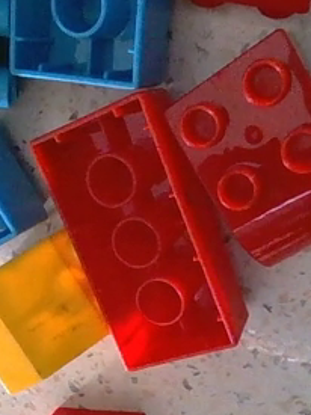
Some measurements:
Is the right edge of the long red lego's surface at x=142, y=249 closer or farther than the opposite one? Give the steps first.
Normal (right, down, forward): (-0.28, 0.17, -0.95)
Result: Closer
